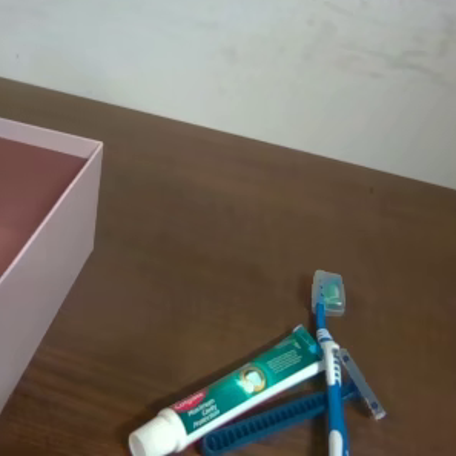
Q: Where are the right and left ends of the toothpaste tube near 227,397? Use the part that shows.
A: 320,350 and 129,447
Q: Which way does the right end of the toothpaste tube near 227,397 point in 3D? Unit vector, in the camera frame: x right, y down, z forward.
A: x=0.73, y=-0.16, z=0.66
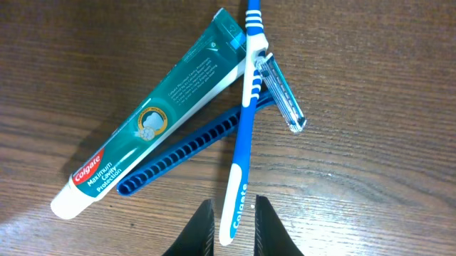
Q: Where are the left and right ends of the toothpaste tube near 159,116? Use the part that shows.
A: 56,215 and 246,33
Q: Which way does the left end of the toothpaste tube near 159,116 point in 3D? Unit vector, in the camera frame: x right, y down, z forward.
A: x=-0.72, y=0.69, z=-0.02
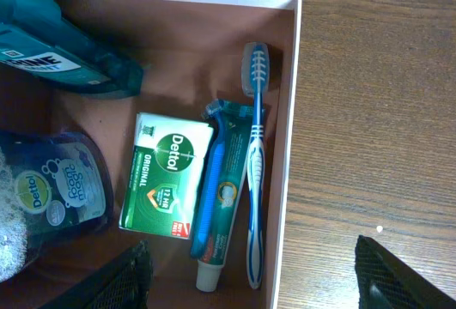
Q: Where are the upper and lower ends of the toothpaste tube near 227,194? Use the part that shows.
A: 246,104 and 207,292
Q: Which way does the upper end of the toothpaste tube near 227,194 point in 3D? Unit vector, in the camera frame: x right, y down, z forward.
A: x=0.20, y=-0.98, z=-0.04
